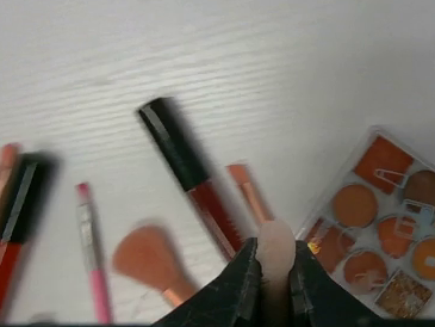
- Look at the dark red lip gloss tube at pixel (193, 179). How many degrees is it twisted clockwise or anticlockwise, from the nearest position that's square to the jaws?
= Anticlockwise by 35 deg.
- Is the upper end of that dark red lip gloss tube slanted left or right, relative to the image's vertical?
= Left.
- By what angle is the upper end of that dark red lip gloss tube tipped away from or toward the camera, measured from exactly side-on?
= Toward by 4 deg.
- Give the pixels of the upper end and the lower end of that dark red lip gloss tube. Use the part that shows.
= (148, 102) and (238, 254)
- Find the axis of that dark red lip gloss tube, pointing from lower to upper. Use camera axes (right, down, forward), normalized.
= x=-0.50, y=-0.87, z=-0.06
